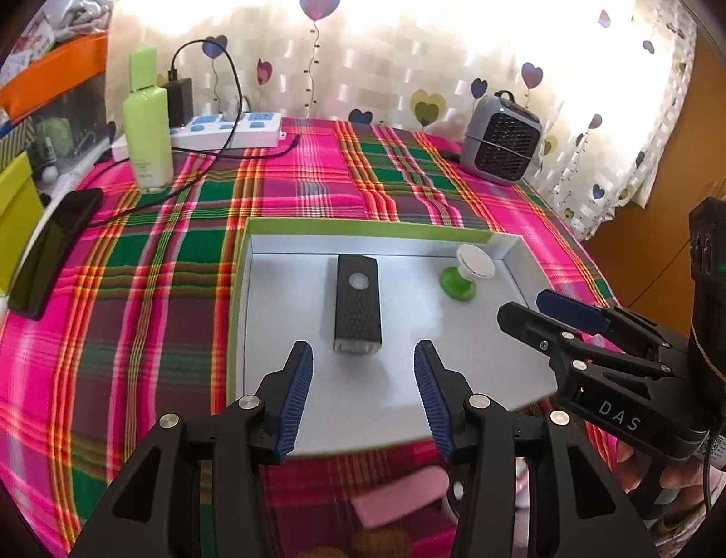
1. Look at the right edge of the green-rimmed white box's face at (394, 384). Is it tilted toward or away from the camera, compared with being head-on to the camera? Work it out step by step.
Normal (right, down, forward): (0.21, -0.61, -0.77)
Result: Away from the camera.
